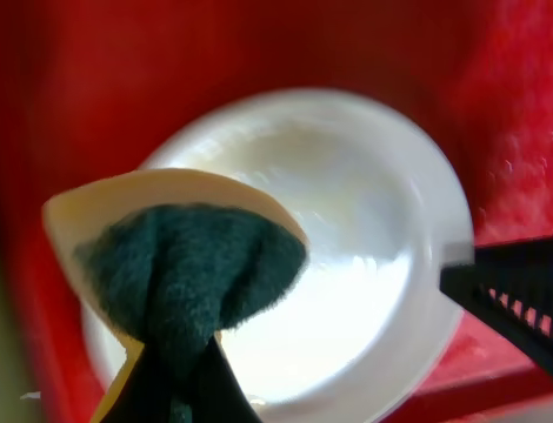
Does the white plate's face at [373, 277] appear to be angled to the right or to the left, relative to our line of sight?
right
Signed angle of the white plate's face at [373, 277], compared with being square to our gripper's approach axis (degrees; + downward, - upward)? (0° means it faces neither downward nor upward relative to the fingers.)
-8
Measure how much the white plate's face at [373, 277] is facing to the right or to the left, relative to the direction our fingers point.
7 degrees right
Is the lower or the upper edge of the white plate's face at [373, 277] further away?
lower
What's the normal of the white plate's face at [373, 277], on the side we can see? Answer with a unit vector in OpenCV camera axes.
(0.33, 0.31, -0.89)
